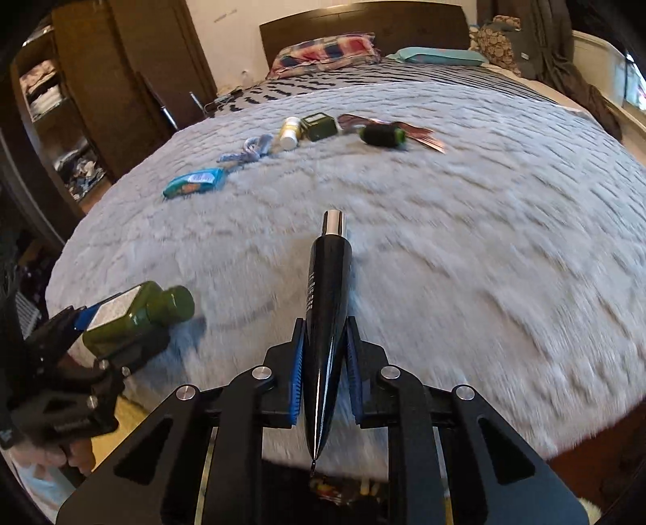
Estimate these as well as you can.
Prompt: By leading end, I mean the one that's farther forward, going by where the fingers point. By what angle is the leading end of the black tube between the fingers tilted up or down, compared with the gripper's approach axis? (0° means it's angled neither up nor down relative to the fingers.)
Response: Up by 37 deg.

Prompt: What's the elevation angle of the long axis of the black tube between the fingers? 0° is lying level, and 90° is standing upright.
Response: 1 deg.

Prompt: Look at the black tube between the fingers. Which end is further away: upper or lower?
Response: The upper end.

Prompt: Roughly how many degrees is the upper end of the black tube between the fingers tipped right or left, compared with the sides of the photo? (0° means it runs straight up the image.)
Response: Right by 4 deg.

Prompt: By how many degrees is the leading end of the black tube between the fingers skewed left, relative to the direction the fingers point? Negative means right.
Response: -5

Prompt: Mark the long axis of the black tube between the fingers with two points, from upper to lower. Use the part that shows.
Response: (333,209) and (314,461)

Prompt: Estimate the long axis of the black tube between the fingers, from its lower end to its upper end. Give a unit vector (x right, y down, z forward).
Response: [0.07, -0.78, 0.63]

